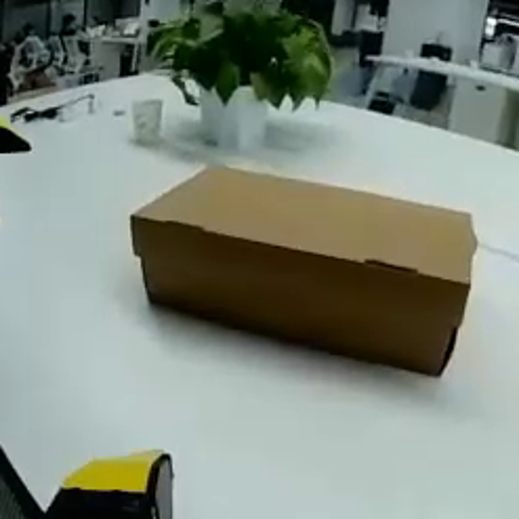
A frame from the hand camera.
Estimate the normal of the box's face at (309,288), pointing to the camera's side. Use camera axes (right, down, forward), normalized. x=-0.41, y=0.50, z=-0.76
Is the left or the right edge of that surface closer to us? Right.
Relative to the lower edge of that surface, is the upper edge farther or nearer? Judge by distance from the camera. Nearer.
